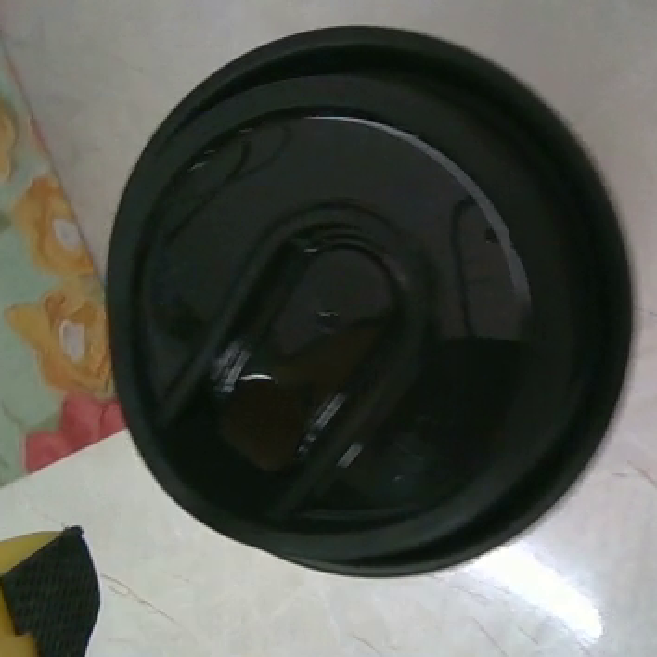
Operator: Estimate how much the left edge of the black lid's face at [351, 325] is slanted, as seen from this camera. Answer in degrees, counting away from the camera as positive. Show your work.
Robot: Normal (right, down, forward): (-0.35, 0.15, -0.92)
Result: 19
